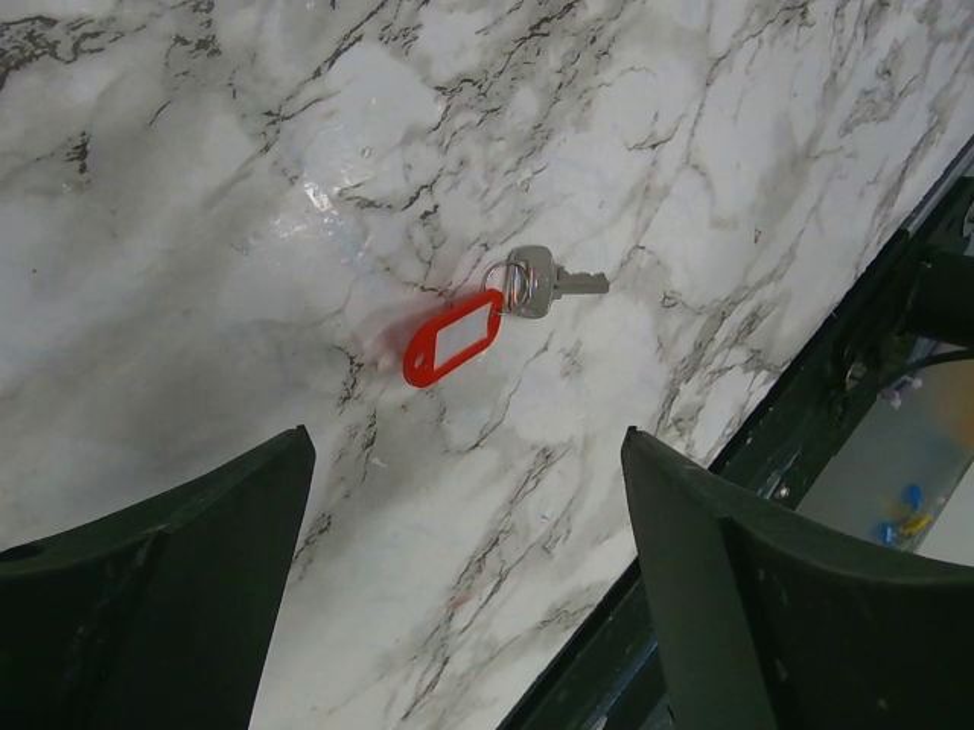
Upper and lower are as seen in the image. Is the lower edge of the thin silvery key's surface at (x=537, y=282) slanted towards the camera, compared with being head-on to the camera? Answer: No
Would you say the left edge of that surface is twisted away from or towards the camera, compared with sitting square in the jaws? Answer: Towards
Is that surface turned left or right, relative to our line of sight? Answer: Right
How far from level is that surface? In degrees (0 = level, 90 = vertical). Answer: 6 deg
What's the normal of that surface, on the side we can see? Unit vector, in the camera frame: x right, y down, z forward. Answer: (0.65, 0.20, -0.73)
